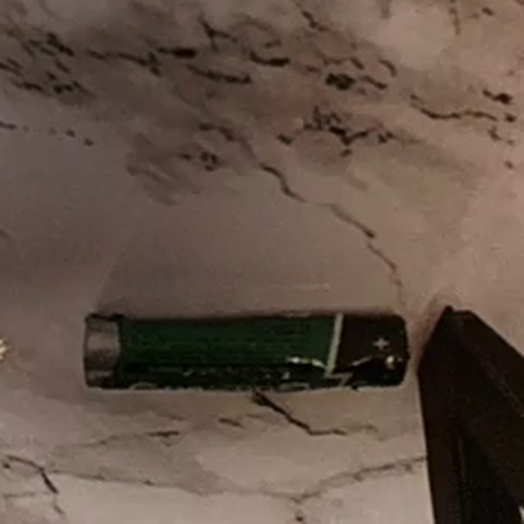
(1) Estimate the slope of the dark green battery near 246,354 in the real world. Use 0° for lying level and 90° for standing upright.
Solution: 0°
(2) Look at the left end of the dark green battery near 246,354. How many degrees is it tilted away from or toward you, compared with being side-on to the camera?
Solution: toward by 2°
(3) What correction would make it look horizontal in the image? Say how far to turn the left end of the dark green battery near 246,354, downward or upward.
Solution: turn it up by 2°
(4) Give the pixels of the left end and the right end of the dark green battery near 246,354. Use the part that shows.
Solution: 84,355 and 407,343
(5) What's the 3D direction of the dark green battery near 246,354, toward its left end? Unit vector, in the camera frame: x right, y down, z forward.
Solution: x=-1.00, y=0.03, z=-0.06
